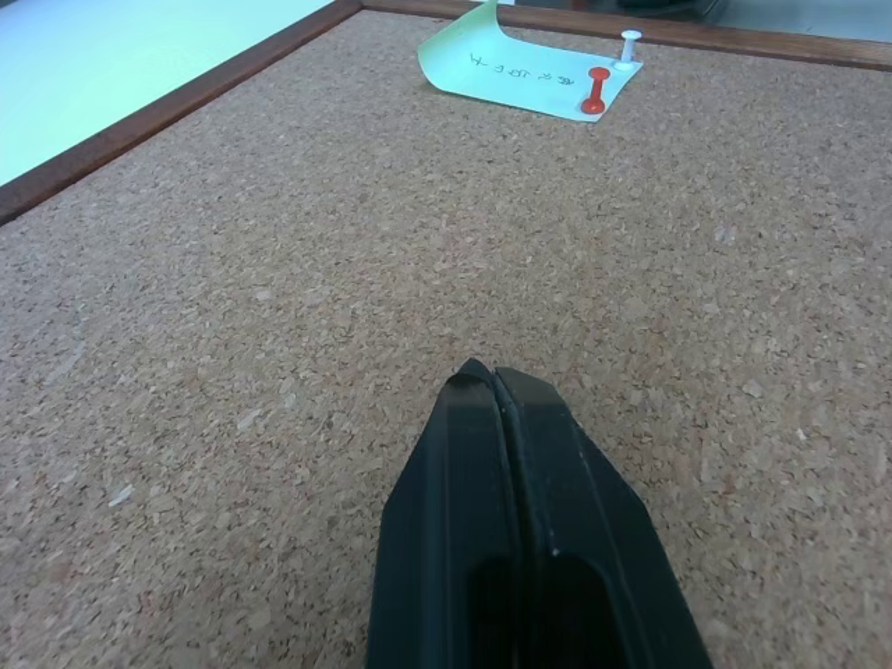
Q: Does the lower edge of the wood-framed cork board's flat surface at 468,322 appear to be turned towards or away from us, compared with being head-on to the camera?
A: towards
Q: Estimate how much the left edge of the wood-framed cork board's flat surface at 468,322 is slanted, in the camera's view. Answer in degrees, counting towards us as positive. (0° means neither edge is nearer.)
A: -4
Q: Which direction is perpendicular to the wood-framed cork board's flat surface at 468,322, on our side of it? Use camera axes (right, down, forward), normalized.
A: [-0.08, -0.66, -0.75]
